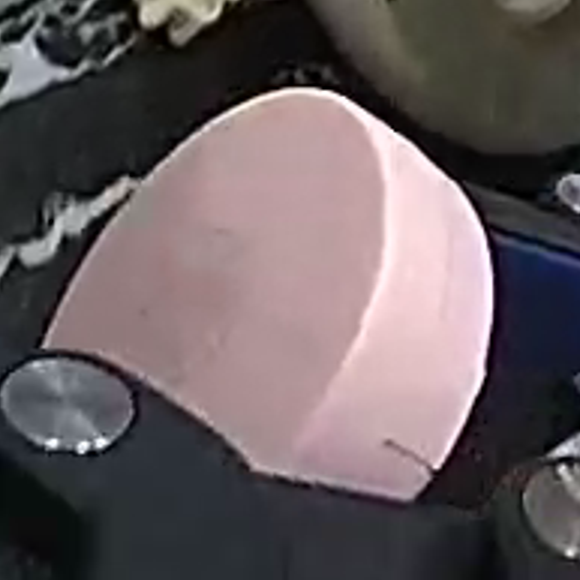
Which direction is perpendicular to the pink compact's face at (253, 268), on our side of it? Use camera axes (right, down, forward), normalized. [-0.61, -0.44, -0.66]
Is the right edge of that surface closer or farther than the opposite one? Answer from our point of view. closer
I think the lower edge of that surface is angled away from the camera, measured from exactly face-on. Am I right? no
